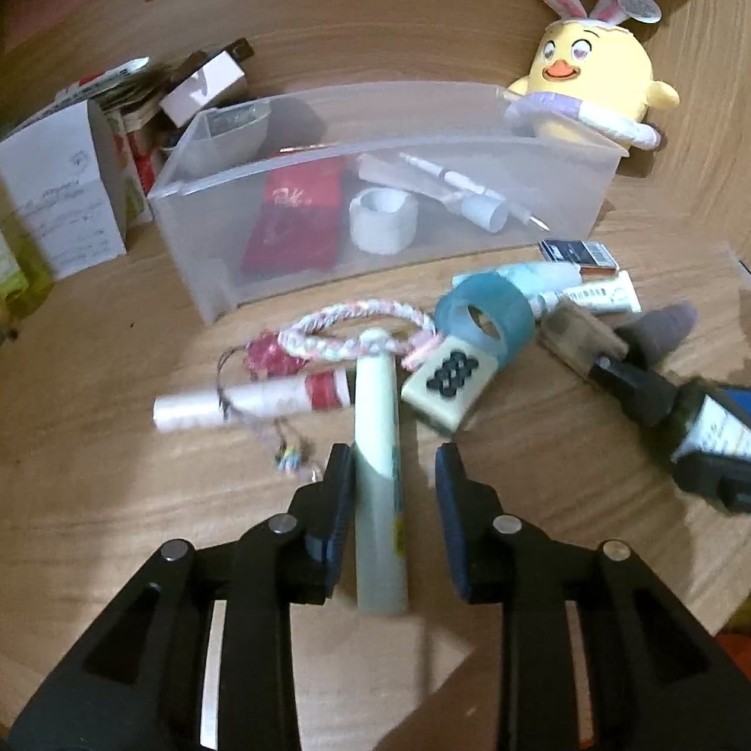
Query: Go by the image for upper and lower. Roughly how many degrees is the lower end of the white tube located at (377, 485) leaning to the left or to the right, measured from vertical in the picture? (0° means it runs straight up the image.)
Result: Right by 2 deg
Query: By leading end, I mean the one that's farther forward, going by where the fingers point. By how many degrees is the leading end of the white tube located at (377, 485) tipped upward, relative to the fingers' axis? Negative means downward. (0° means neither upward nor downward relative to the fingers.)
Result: 43
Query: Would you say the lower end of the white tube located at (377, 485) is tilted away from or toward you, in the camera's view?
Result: Toward
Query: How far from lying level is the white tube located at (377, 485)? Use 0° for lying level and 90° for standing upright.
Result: 5 deg
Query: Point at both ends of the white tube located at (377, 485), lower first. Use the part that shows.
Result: (383, 614) and (374, 354)
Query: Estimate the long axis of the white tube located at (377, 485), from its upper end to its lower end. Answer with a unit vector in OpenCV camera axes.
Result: x=0.02, y=0.87, z=-0.50
